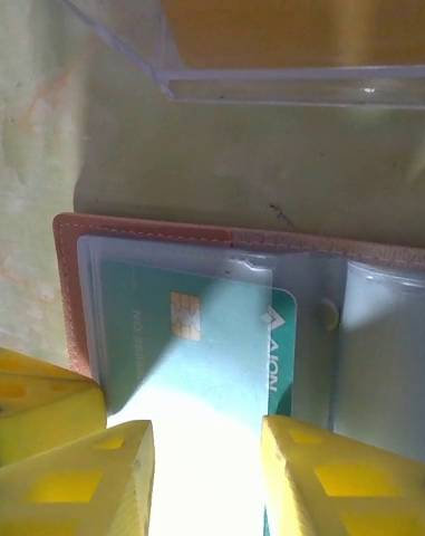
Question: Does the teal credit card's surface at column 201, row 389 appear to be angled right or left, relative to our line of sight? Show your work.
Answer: Normal (right, down, forward): (-0.53, 0.26, -0.81)
Result: Left.

